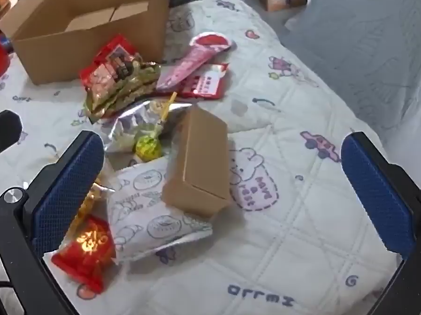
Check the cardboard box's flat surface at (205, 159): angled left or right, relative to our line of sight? right
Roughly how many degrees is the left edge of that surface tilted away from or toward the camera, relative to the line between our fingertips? toward by 38 degrees
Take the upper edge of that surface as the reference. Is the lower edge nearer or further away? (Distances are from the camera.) nearer
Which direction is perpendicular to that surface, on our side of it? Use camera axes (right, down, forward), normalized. x=0.60, y=-0.54, z=-0.59
